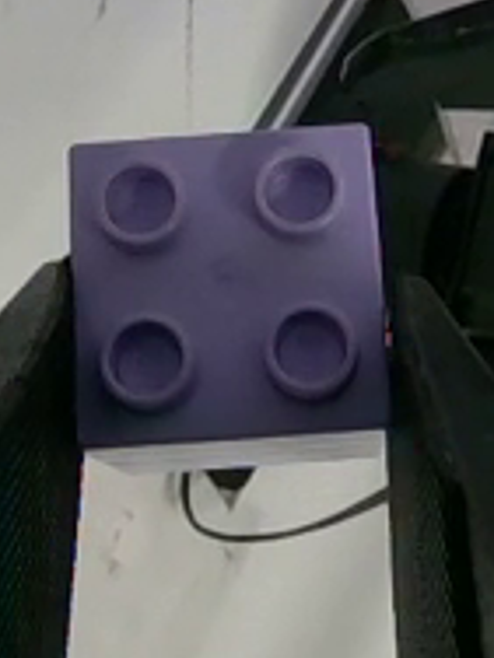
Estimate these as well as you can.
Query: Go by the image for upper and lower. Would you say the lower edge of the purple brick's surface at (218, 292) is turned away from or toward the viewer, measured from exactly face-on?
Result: toward
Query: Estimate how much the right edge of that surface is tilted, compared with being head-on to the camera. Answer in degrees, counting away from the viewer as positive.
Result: -4
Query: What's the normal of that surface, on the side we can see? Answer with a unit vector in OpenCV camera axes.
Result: (-0.05, -0.13, -0.99)
